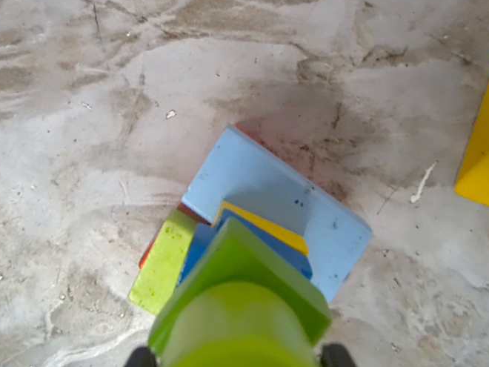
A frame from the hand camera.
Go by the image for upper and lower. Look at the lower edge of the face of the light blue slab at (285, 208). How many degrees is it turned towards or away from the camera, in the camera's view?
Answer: 13° away from the camera
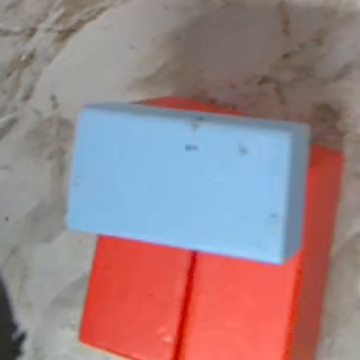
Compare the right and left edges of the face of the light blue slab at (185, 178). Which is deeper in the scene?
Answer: the left edge
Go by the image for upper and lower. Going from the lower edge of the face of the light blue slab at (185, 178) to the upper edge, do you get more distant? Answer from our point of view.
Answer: no
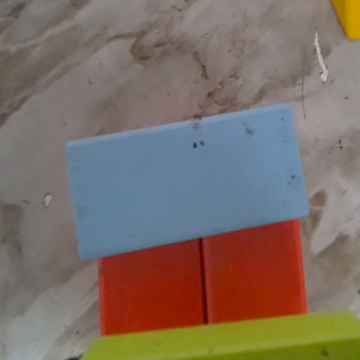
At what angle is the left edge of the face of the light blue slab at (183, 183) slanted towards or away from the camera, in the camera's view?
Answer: 4° away from the camera
